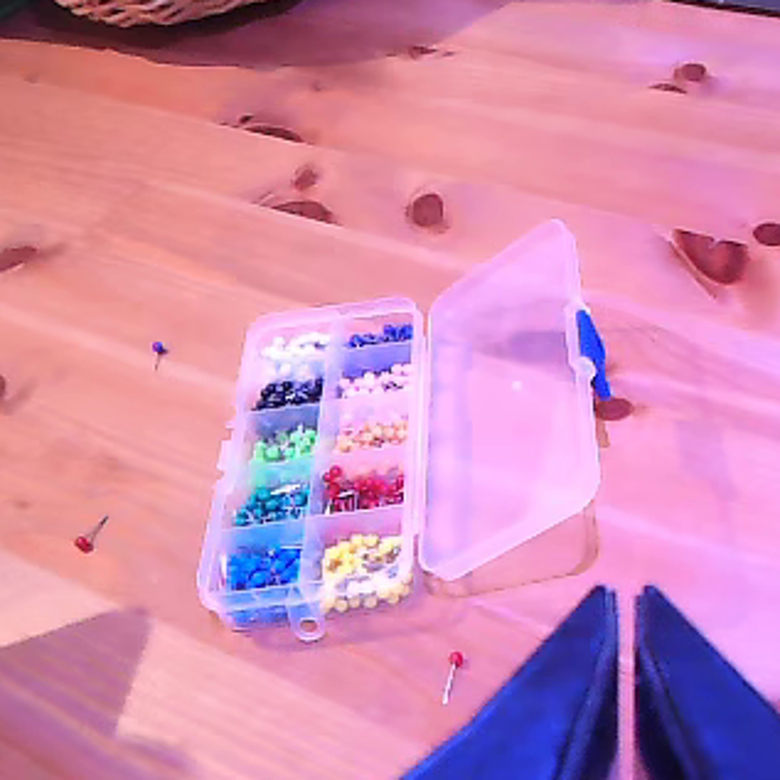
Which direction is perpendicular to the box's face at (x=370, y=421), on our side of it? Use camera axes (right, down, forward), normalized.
(-0.14, -0.71, -0.69)
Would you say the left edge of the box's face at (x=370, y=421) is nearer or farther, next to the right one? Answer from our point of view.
Farther
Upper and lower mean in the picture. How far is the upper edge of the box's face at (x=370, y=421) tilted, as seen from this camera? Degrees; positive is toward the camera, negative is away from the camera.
-44
